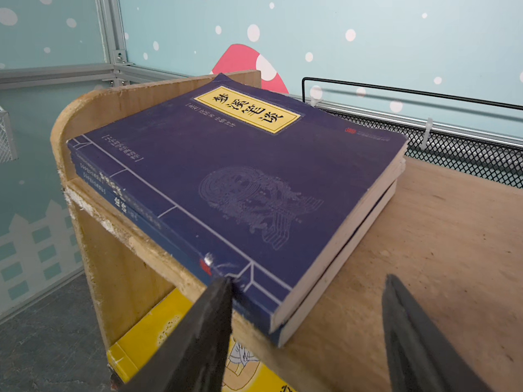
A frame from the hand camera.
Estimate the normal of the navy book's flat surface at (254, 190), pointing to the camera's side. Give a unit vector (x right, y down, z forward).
x=-0.10, y=-0.74, z=-0.66

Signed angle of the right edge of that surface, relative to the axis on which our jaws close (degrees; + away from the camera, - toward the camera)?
0

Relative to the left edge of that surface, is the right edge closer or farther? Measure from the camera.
Closer.

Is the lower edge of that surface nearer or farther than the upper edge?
Nearer.

